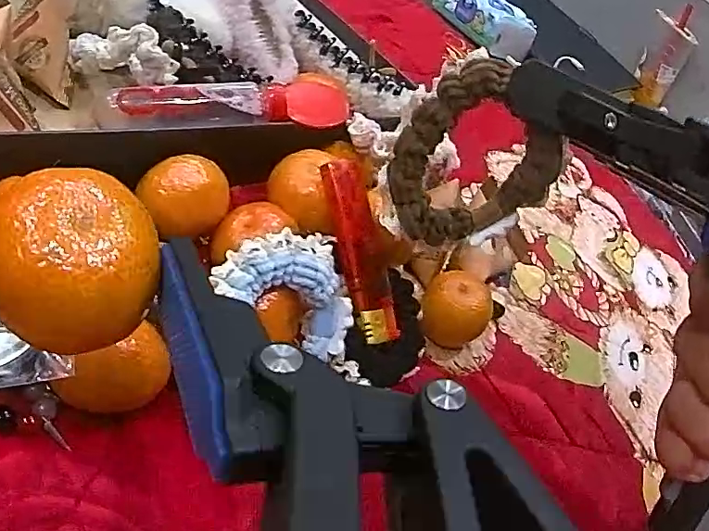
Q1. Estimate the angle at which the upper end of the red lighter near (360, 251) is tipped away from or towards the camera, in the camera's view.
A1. Away by 7 degrees

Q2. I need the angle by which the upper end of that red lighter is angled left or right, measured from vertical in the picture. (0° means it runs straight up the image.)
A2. Left by 13 degrees

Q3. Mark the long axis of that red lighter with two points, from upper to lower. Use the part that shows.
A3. (337, 159) and (379, 344)

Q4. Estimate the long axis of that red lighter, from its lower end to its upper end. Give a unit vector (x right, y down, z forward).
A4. x=-0.24, y=-0.96, z=0.10

